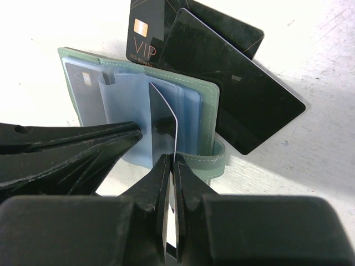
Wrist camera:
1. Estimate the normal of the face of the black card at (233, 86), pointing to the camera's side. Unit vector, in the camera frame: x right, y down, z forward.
(-0.53, 0.48, -0.70)
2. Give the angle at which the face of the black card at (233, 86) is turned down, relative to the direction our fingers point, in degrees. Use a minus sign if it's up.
-15
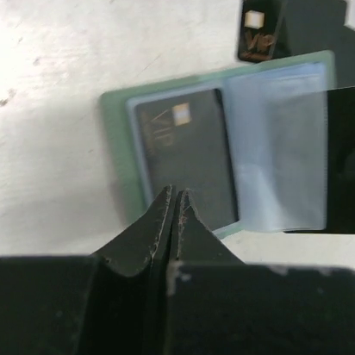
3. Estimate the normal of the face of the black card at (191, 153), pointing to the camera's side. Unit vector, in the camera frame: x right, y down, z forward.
(0.30, 0.19, -0.93)
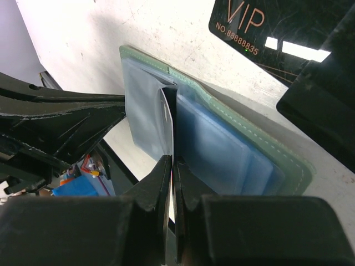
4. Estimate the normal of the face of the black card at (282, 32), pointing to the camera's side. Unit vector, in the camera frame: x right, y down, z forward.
(-0.76, 0.40, -0.51)
